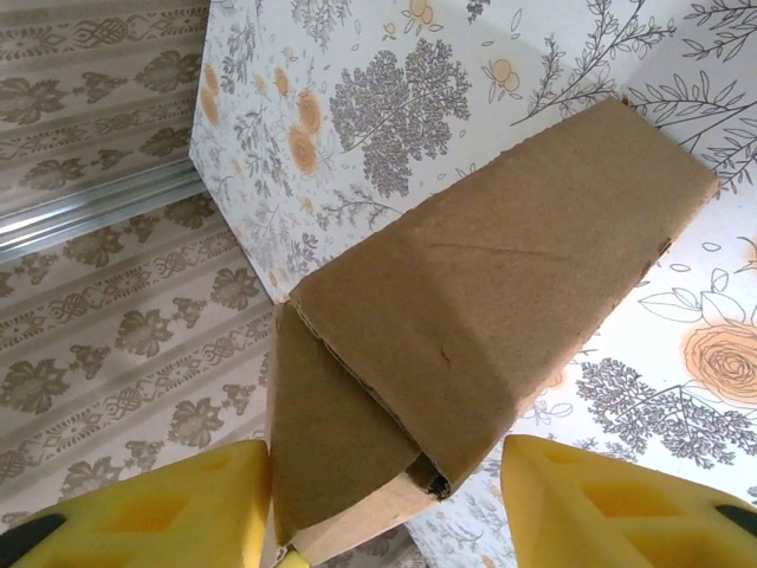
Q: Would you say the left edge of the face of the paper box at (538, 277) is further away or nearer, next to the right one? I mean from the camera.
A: nearer
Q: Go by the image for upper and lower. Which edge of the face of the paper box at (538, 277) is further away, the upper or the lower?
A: the upper edge
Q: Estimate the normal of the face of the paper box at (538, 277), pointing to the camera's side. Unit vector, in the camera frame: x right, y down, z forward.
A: (0.26, -0.50, -0.83)
